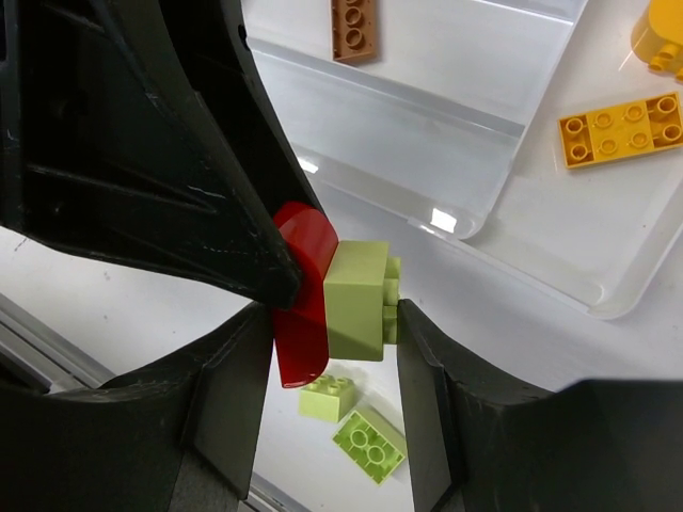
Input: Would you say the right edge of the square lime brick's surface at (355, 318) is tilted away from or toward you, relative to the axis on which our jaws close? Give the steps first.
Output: Normal (right, down, forward): [-0.18, 0.40, -0.90]
Line between the fingertips: [1.00, 0.00, -0.03]
Result: toward me
